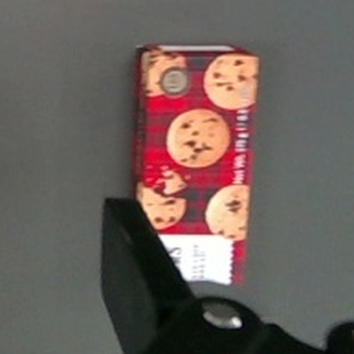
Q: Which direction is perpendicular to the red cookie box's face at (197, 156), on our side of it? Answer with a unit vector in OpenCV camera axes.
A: [0.30, 0.38, -0.87]
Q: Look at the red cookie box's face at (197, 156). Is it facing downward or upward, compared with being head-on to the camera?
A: down
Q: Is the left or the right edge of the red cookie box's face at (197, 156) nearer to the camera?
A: left
